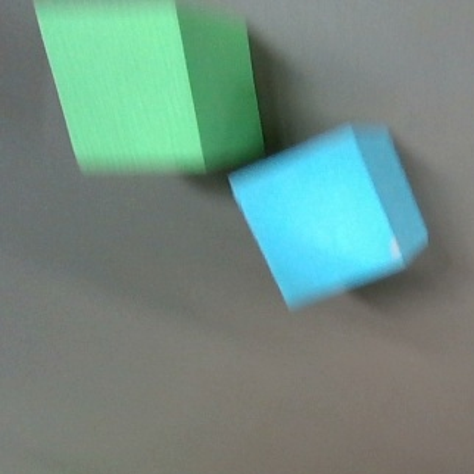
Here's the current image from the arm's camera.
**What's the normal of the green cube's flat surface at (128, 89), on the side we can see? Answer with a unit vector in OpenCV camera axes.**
x=-0.46, y=0.20, z=-0.86

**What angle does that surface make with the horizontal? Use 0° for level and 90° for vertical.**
1°

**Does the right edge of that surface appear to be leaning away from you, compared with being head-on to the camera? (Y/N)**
N

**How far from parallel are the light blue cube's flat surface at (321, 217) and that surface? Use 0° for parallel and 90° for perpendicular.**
1°

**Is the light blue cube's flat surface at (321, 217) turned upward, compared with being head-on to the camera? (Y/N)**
N

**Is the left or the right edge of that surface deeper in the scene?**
left

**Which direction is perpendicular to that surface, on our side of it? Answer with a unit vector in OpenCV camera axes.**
x=-0.46, y=0.19, z=-0.87

